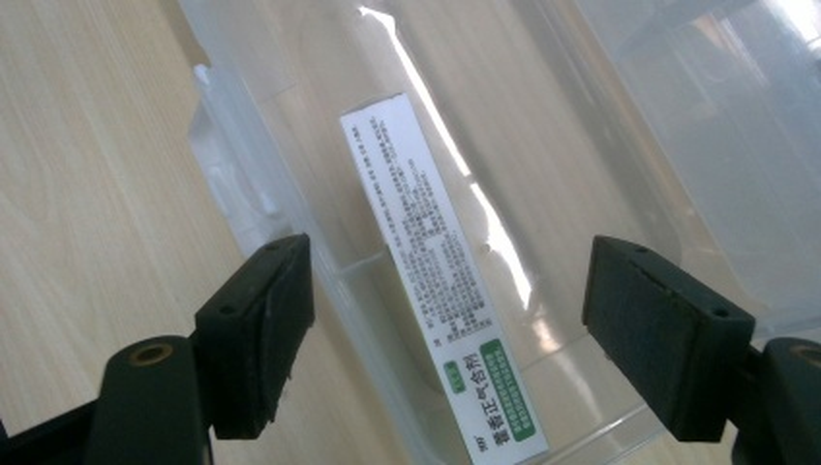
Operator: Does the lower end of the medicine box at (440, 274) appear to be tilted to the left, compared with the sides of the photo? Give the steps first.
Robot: Ends: lower (514, 464); upper (373, 102)
Result: no
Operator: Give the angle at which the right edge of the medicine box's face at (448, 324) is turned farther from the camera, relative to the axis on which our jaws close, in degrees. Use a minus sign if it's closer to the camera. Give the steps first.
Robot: Normal (right, down, forward): [-0.06, -0.08, -1.00]
Line between the fingertips: [1.00, 0.01, 0.01]
Result: -4
